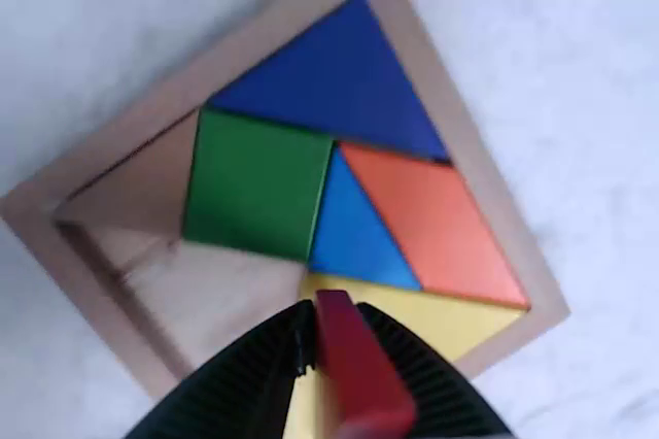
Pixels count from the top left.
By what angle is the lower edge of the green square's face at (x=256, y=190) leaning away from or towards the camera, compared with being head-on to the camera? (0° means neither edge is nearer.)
8 degrees away

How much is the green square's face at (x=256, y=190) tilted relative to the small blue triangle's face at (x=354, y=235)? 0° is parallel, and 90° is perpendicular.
1 degree

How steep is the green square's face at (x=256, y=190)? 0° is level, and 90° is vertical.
2 degrees

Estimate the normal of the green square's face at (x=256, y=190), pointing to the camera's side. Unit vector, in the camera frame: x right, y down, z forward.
x=0.13, y=0.20, z=-0.97

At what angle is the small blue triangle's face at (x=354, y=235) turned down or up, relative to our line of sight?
14 degrees down

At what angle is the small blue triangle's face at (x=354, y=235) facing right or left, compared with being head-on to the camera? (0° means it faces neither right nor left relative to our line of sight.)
12 degrees right

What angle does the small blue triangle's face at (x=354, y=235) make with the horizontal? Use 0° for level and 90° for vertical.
2 degrees

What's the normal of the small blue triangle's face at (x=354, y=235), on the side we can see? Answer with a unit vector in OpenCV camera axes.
x=0.16, y=0.20, z=-0.97

